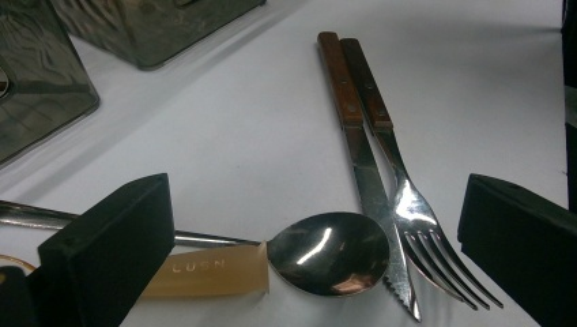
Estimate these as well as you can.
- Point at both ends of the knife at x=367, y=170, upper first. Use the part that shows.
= x=323, y=32 and x=414, y=321
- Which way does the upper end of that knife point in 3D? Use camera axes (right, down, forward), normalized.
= (-0.11, -0.82, 0.56)
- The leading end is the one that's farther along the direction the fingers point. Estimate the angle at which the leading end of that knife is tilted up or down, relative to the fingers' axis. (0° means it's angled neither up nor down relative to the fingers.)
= Up by 38 degrees.
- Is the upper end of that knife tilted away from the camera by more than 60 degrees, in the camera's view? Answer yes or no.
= No.
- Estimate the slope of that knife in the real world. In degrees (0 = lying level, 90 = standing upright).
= 4 degrees.
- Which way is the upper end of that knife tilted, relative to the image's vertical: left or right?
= Left.
